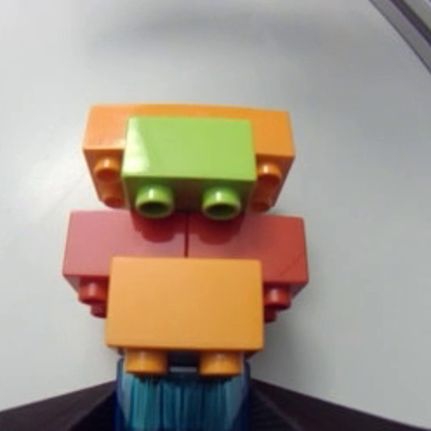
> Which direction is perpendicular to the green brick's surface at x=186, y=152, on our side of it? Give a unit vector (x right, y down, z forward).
x=0.11, y=-0.44, z=-0.89
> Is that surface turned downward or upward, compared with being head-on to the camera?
Up.
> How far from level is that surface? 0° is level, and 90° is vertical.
2°.
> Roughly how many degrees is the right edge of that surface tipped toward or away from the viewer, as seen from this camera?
3° away.
